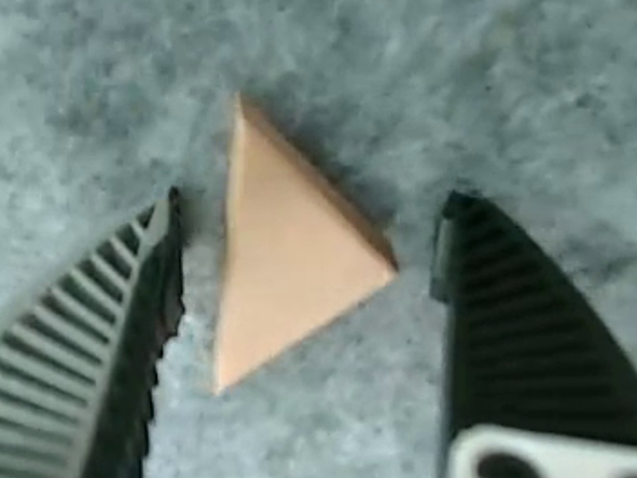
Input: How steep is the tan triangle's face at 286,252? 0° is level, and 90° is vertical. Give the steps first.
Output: Normal (right, down, forward): x=0.02, y=0.49, z=-0.87
Up: x=0.06, y=0.52, z=-0.85
Result: 3°
